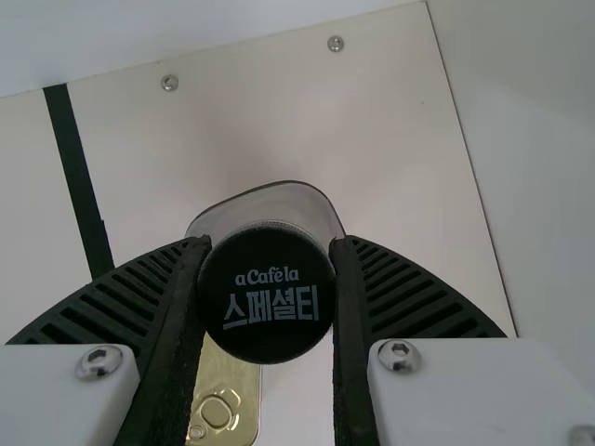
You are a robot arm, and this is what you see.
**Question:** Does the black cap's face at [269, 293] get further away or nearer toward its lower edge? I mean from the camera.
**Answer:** further away

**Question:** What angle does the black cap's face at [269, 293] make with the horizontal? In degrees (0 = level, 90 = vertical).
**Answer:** 7°

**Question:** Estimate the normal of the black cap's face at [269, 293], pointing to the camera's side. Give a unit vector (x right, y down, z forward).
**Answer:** [0.01, 0.09, -1.00]

